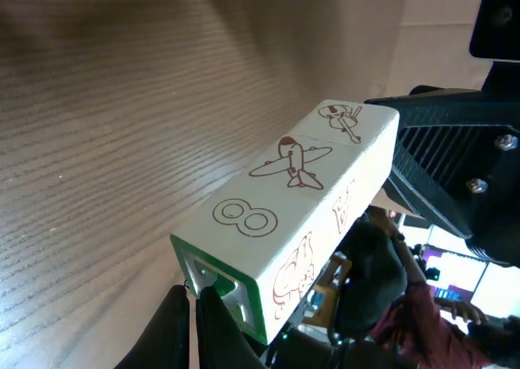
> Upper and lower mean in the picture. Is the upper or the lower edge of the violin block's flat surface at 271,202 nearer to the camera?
The lower edge
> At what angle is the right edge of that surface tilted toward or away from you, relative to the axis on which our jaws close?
8 deg toward me
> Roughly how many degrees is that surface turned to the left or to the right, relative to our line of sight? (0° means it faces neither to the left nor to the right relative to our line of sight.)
2 deg to the right
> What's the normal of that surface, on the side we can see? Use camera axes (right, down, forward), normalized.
[0.00, -0.75, -0.66]
